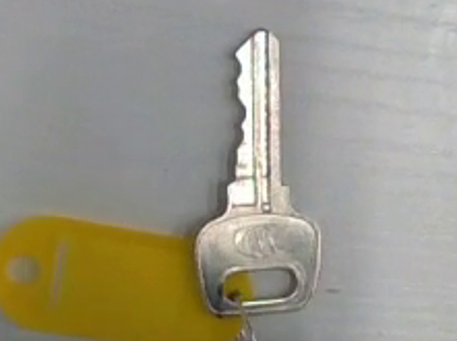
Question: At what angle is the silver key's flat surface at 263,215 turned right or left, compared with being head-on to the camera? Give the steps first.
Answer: Normal (right, down, forward): (0.12, 0.15, -0.98)
Result: 10° right

